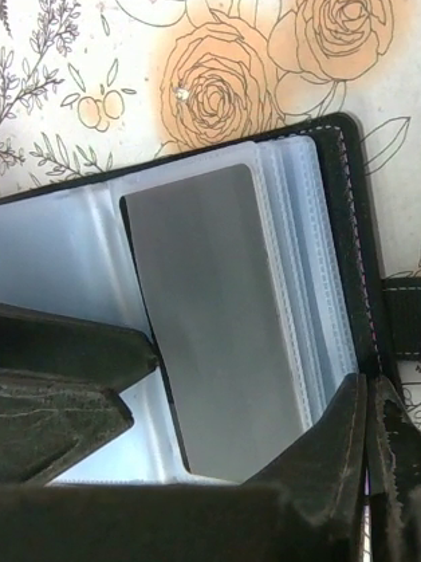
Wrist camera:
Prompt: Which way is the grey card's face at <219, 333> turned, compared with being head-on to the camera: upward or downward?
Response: Down.

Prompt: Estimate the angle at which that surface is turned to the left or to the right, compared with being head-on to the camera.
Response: Left by 43°.

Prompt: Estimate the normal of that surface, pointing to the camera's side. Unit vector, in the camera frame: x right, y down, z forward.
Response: [-0.67, 0.21, -0.71]

